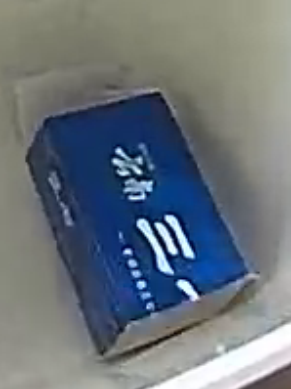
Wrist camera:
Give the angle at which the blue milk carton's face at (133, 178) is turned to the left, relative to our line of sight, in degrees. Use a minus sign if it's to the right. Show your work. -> Normal (right, down, forward): [0.15, -0.38, -0.91]
Result: -9
